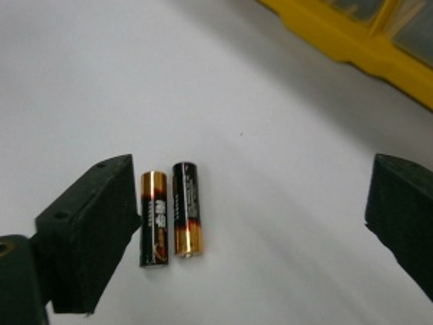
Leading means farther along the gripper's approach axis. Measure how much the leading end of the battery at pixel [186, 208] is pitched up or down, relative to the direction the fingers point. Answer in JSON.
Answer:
{"direction": "up", "degrees": 46}
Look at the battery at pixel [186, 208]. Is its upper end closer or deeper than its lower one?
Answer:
deeper
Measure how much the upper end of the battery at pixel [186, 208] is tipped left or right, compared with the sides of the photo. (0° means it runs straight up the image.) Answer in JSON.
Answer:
{"direction": "left", "degrees": 4}
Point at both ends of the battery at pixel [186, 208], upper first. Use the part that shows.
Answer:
[184, 162] and [189, 256]
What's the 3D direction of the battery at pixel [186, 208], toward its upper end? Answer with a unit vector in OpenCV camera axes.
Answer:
(-0.10, -0.91, 0.41)
